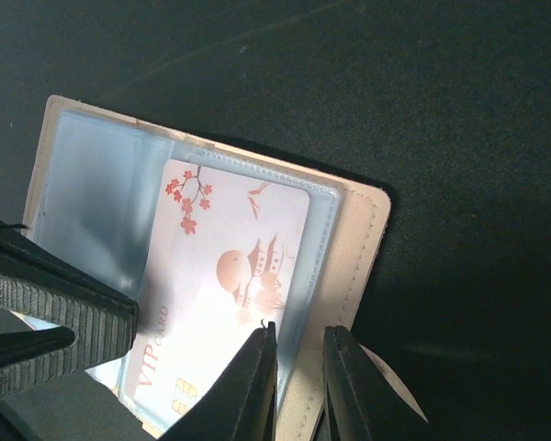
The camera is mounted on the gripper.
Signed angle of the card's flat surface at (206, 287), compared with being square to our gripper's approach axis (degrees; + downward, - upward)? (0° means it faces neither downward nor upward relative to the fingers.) -27
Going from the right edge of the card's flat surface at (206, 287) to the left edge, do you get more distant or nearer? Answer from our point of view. more distant
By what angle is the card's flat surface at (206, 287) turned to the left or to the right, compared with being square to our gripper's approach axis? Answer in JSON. {"direction": "left", "degrees": 28}
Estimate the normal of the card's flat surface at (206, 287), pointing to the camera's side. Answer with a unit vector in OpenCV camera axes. (-0.48, -0.02, -0.88)
